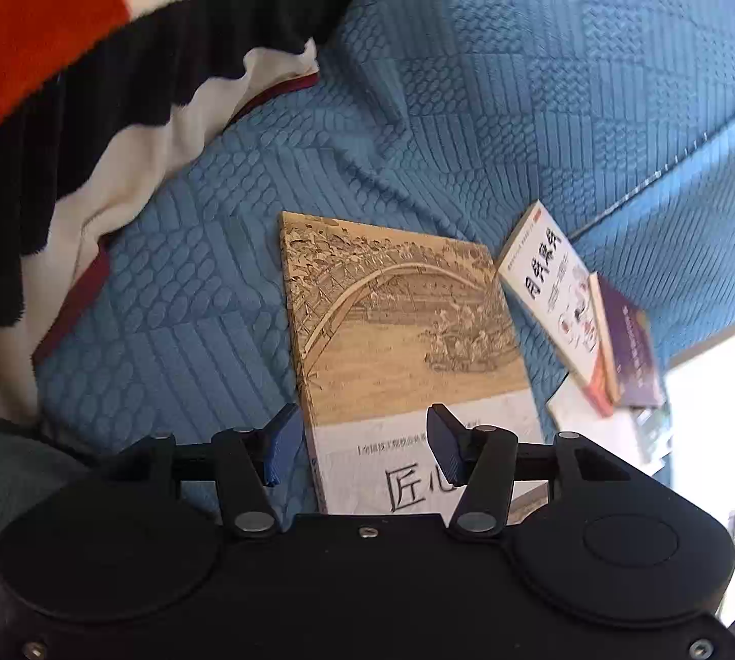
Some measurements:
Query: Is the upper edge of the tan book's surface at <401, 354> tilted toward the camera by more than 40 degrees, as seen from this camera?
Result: no
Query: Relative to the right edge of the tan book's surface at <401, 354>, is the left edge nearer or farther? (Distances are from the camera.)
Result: nearer
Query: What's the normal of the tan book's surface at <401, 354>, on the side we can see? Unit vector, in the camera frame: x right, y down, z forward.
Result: x=0.50, y=-0.34, z=-0.80
